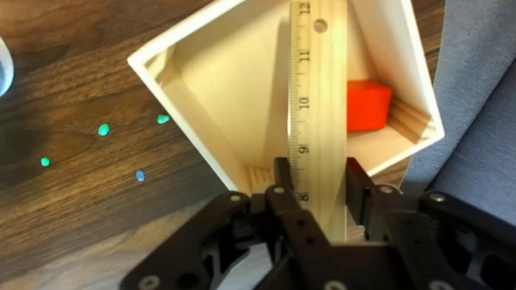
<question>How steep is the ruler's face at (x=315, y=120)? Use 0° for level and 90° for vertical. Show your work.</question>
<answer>Normal (right, down, forward): x=0.02, y=0.04, z=-1.00
Up: x=0.14, y=0.45, z=-0.88
Result: 25°</answer>
